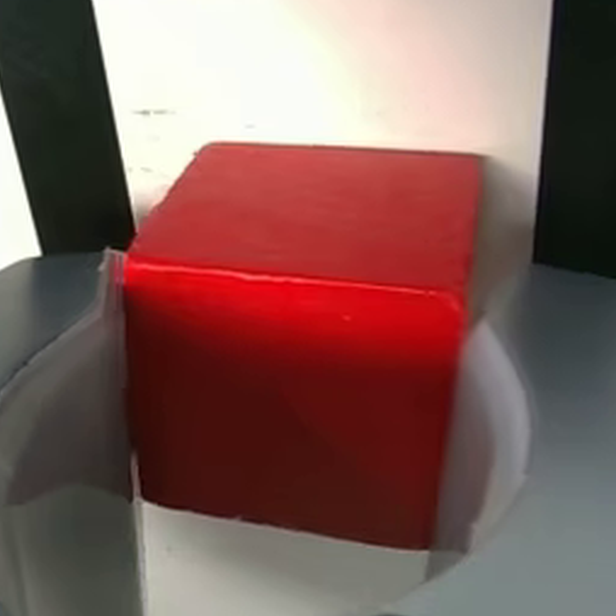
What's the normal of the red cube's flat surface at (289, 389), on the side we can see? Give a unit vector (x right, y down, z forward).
x=-0.20, y=0.43, z=-0.88

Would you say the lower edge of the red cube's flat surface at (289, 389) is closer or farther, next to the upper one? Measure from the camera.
Farther.

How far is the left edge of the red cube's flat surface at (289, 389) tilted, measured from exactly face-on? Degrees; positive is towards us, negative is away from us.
-15

